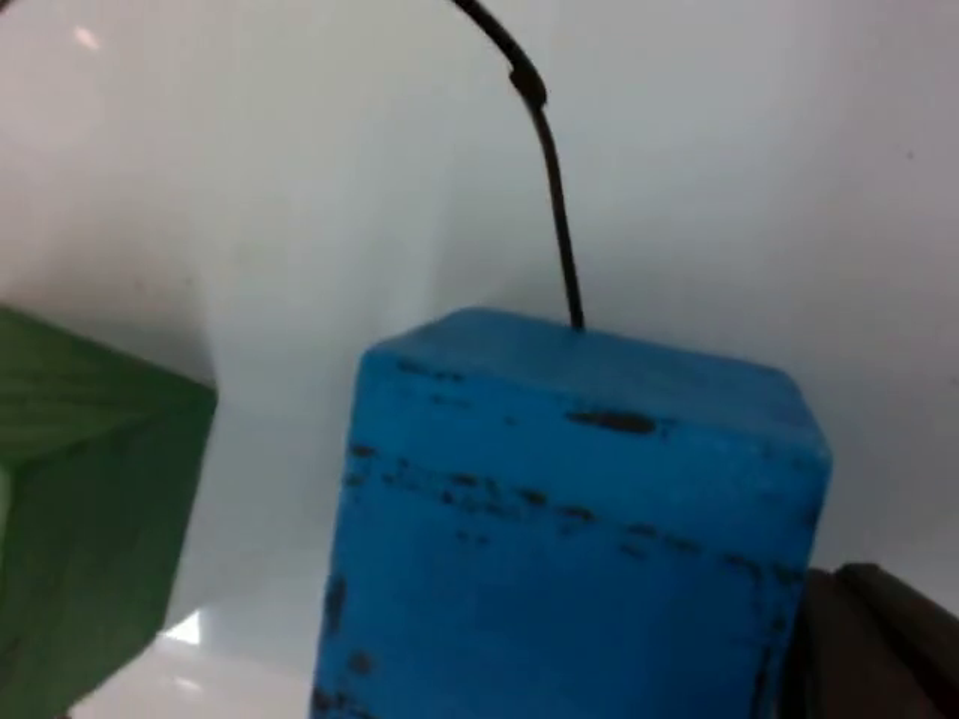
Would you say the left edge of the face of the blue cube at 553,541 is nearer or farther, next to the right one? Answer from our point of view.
Farther.
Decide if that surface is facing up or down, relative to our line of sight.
Down.
